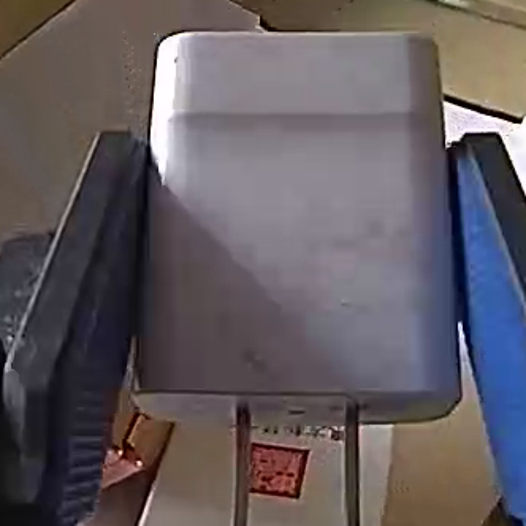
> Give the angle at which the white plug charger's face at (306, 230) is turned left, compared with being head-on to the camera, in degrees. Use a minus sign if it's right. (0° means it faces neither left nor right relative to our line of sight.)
2
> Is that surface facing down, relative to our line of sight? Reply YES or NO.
NO
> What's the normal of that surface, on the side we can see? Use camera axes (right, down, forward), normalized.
x=-0.07, y=-0.25, z=-0.97
